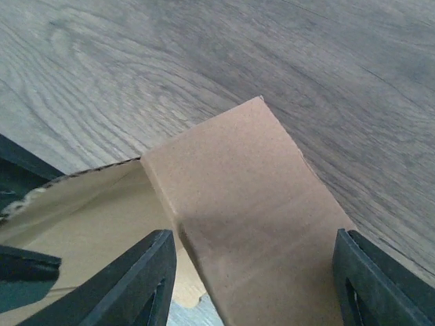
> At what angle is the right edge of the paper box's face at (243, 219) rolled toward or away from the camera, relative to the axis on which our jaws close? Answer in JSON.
{"direction": "away", "degrees": 2}
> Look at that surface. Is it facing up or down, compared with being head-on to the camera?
up
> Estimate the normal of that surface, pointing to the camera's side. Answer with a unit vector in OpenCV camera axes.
(-0.07, -0.36, -0.93)
